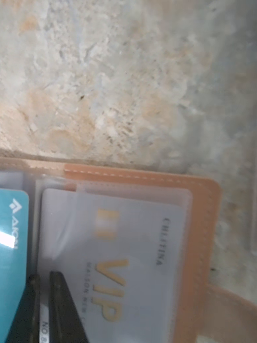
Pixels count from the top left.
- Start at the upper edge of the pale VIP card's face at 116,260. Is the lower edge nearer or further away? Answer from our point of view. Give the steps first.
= Normal (right, down, forward): x=0.19, y=0.17, z=-0.97
Result: further away
